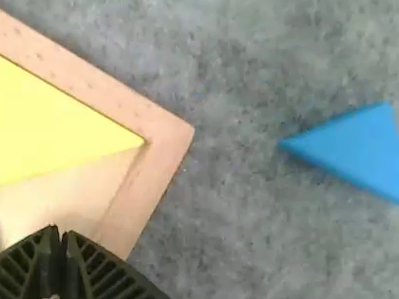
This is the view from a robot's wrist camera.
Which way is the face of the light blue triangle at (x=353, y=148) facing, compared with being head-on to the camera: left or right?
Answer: Right
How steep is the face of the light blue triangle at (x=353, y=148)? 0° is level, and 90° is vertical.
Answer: 1°
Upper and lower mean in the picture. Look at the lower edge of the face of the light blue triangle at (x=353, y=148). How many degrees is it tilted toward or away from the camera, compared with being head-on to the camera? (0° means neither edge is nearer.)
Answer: 4° away
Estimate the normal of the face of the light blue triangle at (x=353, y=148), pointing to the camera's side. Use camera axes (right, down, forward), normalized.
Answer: [0.39, 0.05, -0.92]
